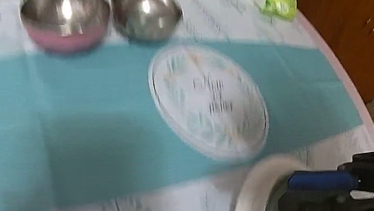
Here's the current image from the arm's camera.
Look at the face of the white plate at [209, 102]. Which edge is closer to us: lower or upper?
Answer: the lower edge
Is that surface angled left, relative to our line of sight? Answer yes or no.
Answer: no
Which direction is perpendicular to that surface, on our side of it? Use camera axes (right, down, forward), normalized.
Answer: x=0.38, y=-0.58, z=-0.72
